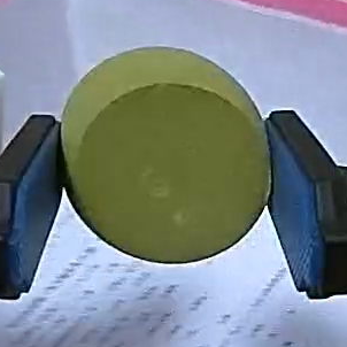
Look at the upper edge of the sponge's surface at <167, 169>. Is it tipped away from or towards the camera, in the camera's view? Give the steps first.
Normal (right, down, forward): [0.04, 0.31, -0.95]
Result: towards
